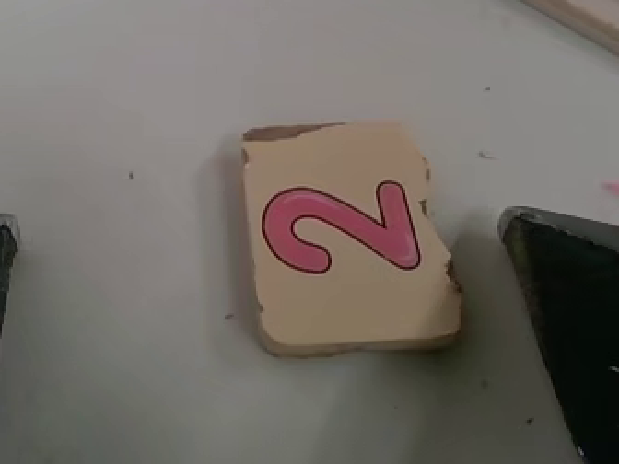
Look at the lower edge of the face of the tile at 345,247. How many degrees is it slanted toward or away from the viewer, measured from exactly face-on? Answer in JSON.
{"direction": "toward", "degrees": 27}
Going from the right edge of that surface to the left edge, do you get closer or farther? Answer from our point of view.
Closer
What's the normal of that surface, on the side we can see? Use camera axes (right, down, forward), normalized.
(0.13, -0.46, -0.88)
